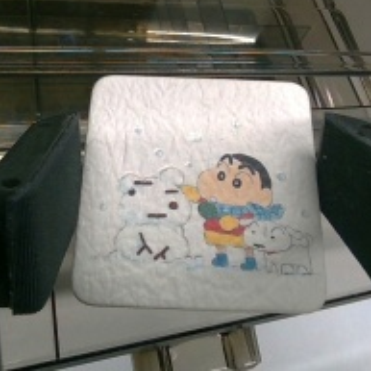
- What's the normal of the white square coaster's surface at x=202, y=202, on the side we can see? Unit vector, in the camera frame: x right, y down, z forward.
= [0.09, -0.18, -0.98]
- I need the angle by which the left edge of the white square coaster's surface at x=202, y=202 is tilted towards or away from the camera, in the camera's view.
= towards by 8°
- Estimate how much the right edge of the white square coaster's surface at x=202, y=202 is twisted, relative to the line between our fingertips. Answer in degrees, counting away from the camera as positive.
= 4
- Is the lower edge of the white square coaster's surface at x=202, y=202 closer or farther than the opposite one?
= closer
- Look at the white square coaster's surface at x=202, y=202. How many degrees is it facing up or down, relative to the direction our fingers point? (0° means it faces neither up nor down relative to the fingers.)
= up by 34°
